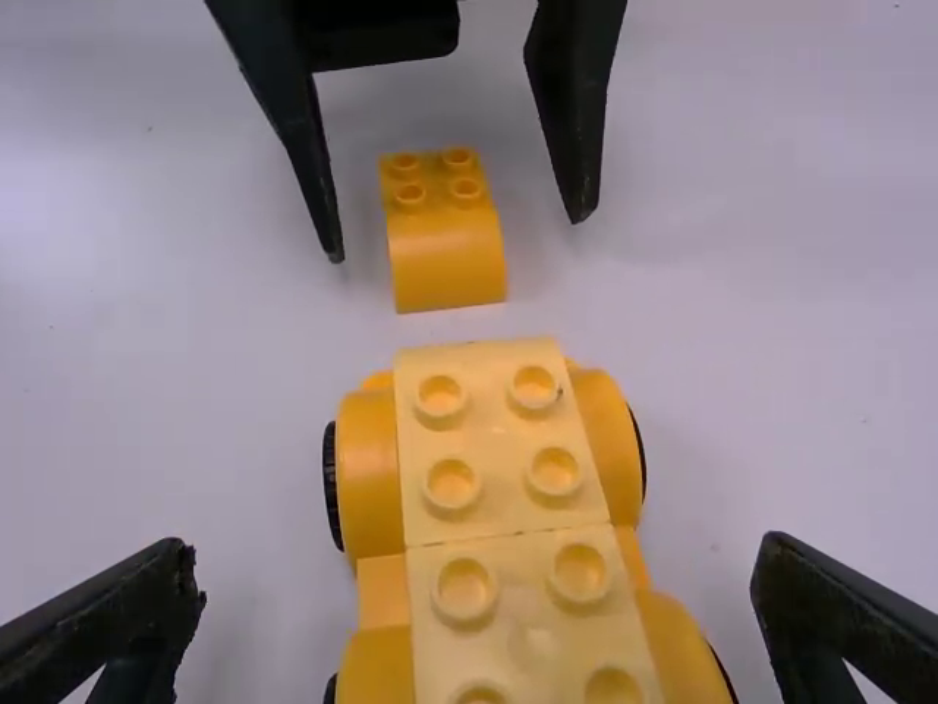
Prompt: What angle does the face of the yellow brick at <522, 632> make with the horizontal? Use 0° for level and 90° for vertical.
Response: 3 deg

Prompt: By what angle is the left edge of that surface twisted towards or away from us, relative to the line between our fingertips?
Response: 1 deg towards us

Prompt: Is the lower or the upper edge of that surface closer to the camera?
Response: the lower edge

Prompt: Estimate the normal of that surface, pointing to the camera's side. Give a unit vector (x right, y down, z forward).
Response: (0.00, -0.67, -0.75)

